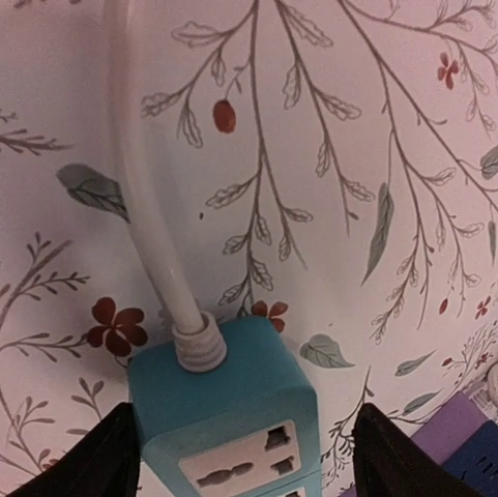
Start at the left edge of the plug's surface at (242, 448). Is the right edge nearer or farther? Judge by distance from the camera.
Farther.
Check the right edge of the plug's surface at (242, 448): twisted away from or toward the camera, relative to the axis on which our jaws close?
Away.
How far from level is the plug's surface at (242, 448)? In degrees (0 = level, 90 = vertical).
1°.
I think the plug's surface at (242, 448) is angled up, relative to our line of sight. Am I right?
No.
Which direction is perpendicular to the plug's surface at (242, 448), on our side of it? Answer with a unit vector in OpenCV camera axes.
[0.32, 0.39, -0.87]
